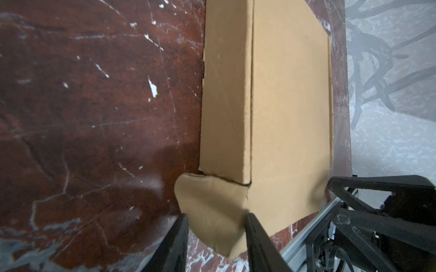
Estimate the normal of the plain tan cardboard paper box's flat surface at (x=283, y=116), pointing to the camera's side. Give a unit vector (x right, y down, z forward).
[0.63, -0.01, -0.78]

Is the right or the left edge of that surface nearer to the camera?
The left edge.

